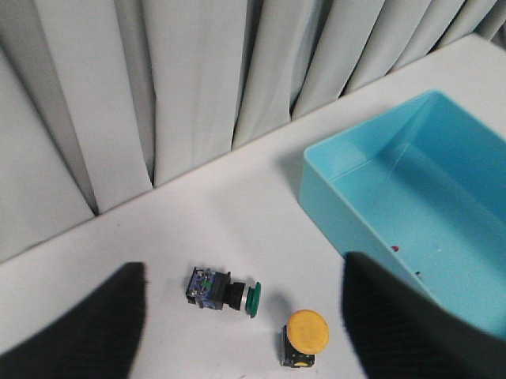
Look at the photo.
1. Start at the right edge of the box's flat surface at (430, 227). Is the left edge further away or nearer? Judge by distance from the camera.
Nearer
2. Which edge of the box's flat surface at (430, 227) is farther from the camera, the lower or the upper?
Upper
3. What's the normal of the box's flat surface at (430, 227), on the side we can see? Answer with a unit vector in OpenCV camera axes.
[0.07, -0.54, -0.84]
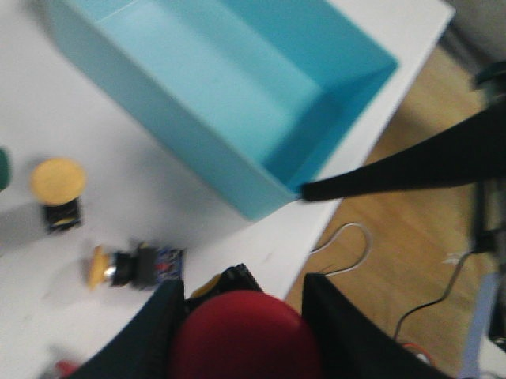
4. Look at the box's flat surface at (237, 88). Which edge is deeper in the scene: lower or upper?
Upper
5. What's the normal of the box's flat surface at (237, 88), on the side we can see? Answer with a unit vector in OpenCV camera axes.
[0.31, -0.31, -0.90]
